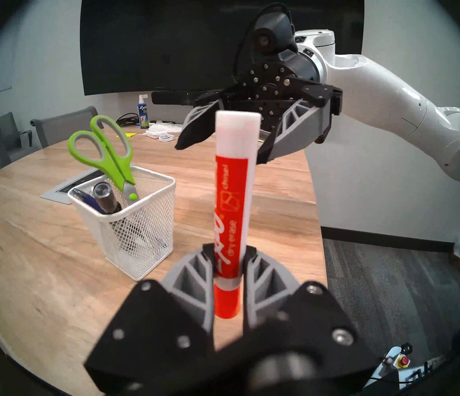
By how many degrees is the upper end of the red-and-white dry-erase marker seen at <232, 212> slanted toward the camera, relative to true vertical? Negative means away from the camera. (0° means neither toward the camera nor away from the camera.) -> -7
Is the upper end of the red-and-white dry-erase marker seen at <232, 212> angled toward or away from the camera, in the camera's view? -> toward
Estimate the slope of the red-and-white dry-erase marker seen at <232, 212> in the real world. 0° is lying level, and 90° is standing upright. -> 83°
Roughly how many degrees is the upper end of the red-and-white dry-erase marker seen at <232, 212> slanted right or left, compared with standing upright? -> 0°
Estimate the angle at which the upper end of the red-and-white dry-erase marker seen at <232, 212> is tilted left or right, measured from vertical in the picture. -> 4° right
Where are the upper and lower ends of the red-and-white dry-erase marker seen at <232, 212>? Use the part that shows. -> <239, 111> and <225, 318>
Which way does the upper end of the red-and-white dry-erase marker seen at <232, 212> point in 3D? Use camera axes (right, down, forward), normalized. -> [0.05, -0.92, -0.40]
